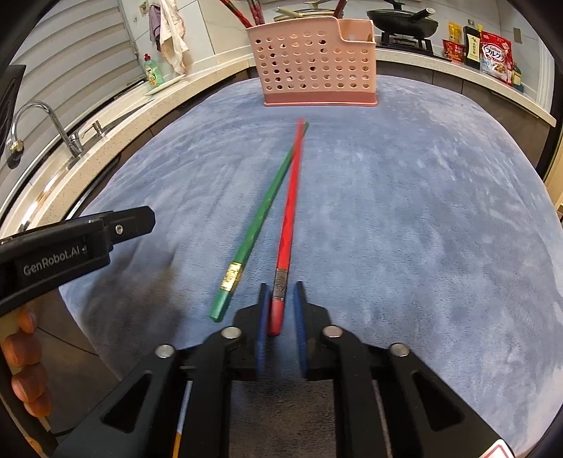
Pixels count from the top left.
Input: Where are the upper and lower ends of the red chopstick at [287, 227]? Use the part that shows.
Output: [301, 118] and [273, 335]
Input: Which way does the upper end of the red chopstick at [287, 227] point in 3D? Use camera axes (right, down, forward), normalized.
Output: (0.12, -0.79, 0.61)
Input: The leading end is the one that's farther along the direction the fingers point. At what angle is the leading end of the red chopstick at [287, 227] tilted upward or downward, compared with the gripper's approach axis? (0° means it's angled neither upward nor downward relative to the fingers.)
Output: 39° up
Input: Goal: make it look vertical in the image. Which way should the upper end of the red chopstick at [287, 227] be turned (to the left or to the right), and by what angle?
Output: turn it 7° left
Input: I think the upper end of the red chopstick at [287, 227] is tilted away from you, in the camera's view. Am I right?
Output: yes
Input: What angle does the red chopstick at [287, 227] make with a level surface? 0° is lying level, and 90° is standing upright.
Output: 1°
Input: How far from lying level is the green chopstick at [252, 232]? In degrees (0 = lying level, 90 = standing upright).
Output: 1°
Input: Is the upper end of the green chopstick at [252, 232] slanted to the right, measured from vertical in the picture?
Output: yes
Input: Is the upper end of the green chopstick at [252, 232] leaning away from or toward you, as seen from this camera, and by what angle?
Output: 38° away
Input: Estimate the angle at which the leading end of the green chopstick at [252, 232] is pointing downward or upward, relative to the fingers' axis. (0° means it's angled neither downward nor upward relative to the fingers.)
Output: 41° up
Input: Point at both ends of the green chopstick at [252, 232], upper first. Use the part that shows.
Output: [295, 146] and [213, 320]
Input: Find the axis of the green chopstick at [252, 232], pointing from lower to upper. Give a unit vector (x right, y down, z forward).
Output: (0.30, -0.77, 0.56)
